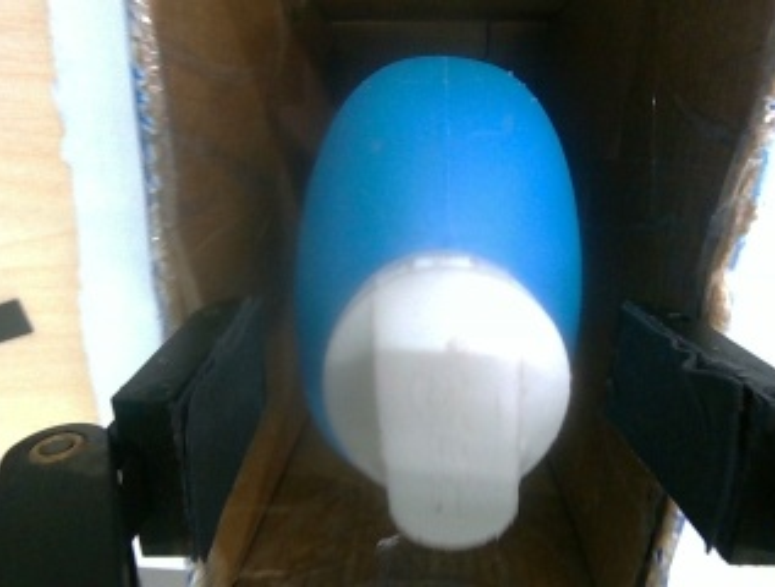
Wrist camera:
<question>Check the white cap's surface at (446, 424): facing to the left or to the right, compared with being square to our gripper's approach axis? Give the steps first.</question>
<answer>Normal (right, down, forward): x=-0.13, y=0.05, z=-0.99
Fingers: x=-0.01, y=-0.32, z=0.95
Result: left</answer>
